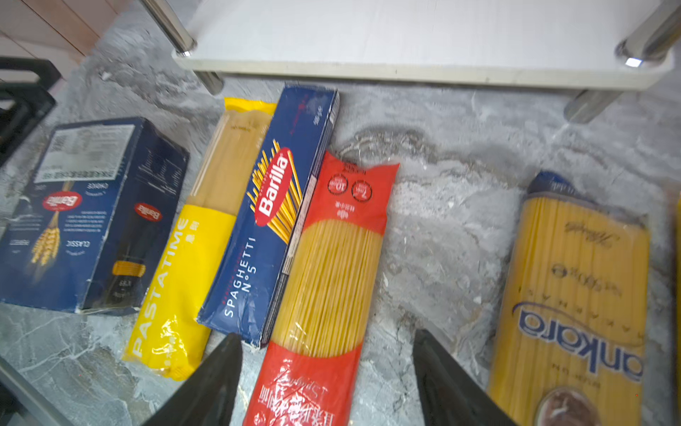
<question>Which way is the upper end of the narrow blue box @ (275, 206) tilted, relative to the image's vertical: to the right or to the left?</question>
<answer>Right</answer>
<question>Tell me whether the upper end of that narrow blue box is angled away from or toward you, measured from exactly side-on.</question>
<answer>Away</answer>
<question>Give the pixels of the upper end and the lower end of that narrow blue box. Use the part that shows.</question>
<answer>(316, 81) and (231, 339)</answer>
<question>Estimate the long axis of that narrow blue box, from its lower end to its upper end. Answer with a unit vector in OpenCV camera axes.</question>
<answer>x=0.24, y=-0.92, z=0.29</answer>
